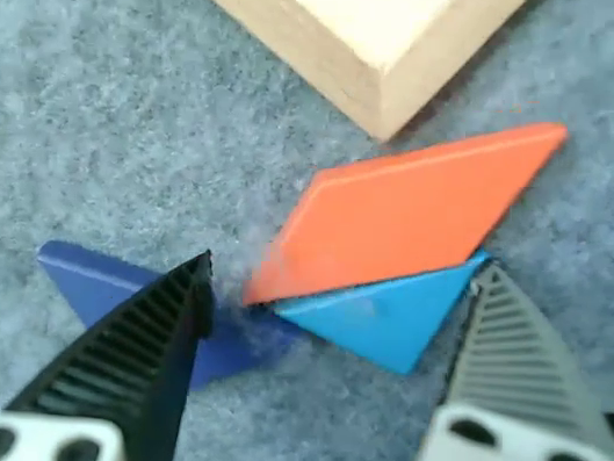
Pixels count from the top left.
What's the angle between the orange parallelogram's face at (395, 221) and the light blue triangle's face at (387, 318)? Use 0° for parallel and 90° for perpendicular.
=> 1 deg.
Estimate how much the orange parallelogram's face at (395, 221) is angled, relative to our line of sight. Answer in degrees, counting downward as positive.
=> 24
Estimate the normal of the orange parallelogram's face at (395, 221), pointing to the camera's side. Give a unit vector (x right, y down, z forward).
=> x=-0.01, y=0.41, z=-0.91
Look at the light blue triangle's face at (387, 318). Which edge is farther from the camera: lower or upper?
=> The lower edge.
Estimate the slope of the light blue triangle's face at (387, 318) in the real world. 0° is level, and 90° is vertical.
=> 2 deg.
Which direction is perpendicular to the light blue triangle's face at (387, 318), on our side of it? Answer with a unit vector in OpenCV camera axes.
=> x=0.01, y=0.42, z=-0.91
